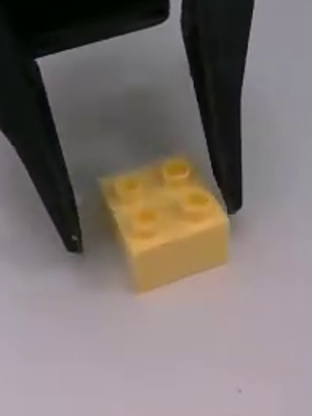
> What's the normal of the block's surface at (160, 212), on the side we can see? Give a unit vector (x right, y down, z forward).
x=-0.14, y=-0.74, z=-0.65
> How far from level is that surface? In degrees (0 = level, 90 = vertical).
4°.
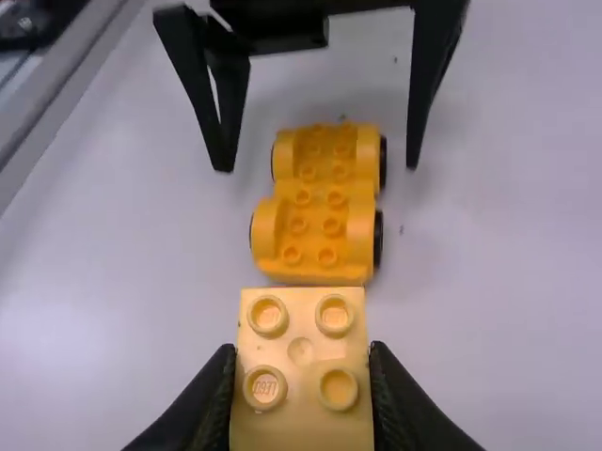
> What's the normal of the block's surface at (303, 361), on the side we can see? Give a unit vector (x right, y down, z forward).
x=-0.07, y=-0.42, z=-0.90
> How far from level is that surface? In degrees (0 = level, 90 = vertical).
11°.
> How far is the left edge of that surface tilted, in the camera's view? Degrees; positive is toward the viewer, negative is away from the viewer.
-4
